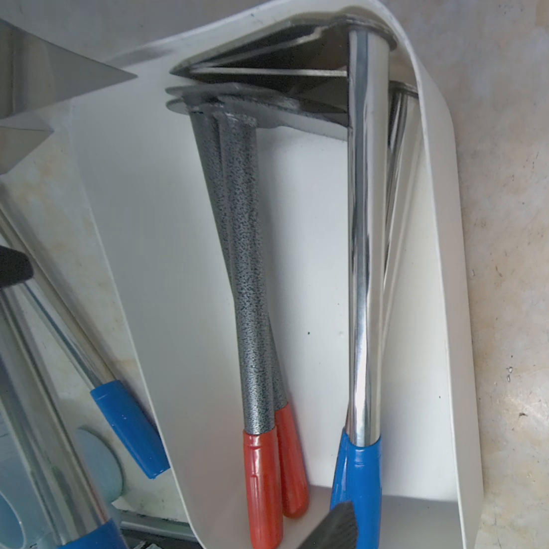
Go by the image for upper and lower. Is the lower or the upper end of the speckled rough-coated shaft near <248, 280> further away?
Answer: Lower.
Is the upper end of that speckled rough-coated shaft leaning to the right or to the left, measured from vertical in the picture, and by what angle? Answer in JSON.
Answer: {"direction": "left", "degrees": 6}
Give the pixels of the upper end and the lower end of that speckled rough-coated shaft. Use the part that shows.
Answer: <232, 113> and <263, 433>
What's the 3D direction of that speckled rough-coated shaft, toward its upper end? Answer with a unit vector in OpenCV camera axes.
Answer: (-0.05, -0.99, -0.15)
